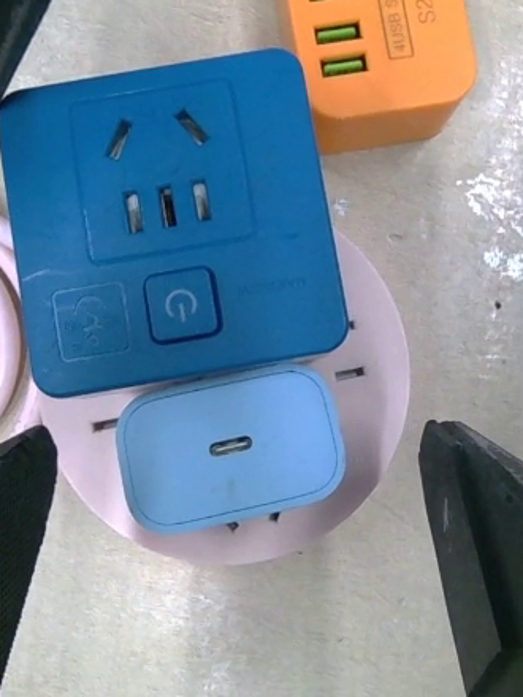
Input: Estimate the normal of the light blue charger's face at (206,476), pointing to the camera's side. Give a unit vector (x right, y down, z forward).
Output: x=0.02, y=-0.08, z=-1.00
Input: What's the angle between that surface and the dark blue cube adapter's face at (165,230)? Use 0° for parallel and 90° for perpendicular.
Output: 4 degrees
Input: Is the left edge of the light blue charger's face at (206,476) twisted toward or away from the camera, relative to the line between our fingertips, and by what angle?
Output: Toward by 2 degrees
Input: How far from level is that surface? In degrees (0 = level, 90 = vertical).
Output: 4 degrees
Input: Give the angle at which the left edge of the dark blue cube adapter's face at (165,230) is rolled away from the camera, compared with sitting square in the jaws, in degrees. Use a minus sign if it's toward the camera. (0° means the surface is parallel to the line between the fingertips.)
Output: -1
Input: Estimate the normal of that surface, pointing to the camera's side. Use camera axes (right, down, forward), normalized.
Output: x=0.00, y=-0.01, z=-1.00
